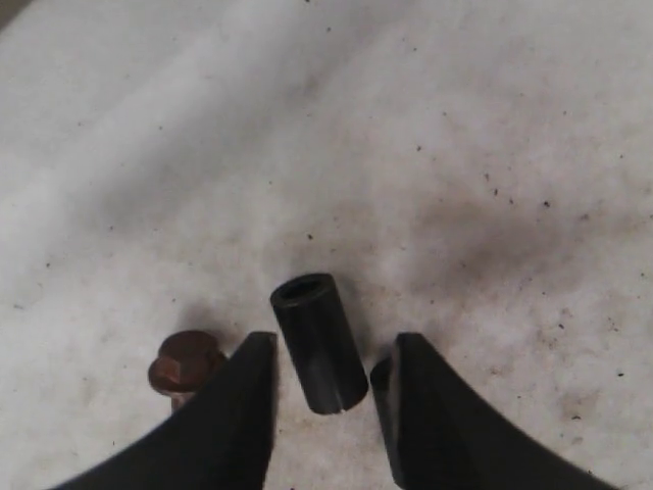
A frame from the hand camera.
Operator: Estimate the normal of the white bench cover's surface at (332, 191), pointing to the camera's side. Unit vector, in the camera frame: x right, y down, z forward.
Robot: [0.07, 0.30, -0.95]
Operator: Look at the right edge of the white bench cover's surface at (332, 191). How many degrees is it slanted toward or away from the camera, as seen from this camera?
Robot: Away by 5 deg
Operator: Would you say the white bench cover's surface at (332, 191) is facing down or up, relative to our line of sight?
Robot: Down
